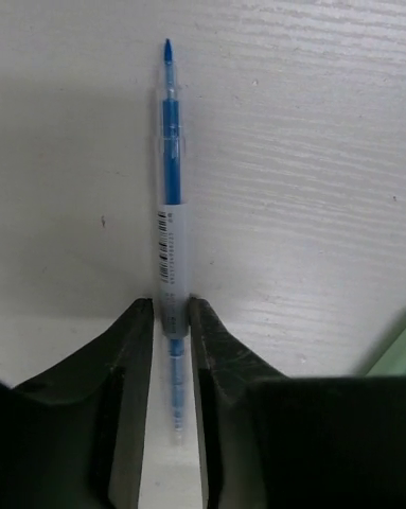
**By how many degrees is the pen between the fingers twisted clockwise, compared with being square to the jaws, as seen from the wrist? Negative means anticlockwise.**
0

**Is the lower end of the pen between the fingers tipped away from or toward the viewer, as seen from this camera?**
away

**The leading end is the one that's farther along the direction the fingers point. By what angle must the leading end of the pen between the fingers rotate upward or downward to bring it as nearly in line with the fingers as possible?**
turn it down by 62 degrees

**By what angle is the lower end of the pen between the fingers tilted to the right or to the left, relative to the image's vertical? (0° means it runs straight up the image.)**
right by 1 degree

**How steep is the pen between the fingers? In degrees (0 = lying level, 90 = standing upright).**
0 degrees

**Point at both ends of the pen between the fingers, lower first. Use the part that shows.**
<177, 433> and <168, 39>

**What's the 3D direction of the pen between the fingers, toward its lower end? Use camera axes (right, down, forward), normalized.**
(-0.01, 0.93, 0.37)

